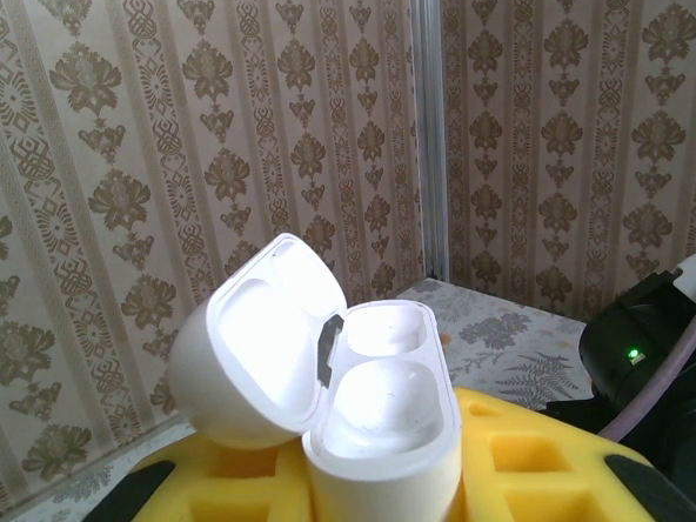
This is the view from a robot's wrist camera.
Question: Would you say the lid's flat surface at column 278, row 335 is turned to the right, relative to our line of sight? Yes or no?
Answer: Yes.

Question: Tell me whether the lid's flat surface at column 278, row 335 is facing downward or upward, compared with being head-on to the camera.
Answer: Upward.

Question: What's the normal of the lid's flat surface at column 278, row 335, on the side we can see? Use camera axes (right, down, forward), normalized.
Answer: x=0.76, y=-0.60, z=-0.24

